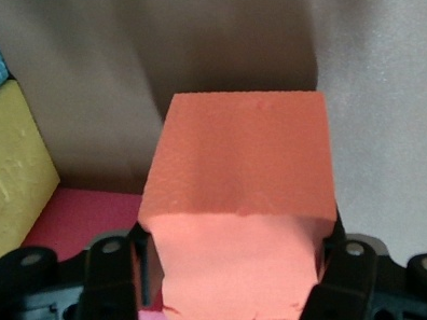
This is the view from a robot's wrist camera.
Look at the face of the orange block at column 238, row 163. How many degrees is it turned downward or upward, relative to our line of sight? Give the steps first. Normal (right, down, forward): (-0.11, -0.64, -0.76)
Result: 40° up
